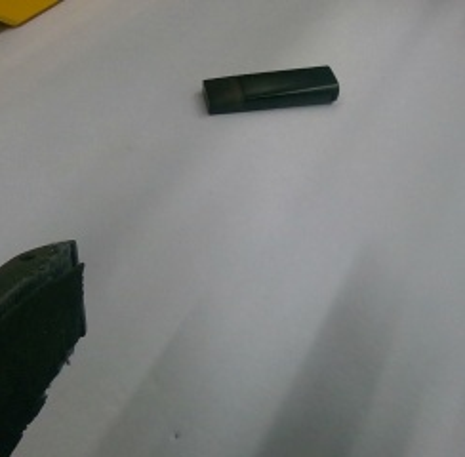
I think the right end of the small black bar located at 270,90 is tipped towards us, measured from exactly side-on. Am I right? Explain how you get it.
Ends: right 338,82; left 205,97
Axis, left to right (right, down, forward): x=0.97, y=-0.17, z=0.15
Result: No
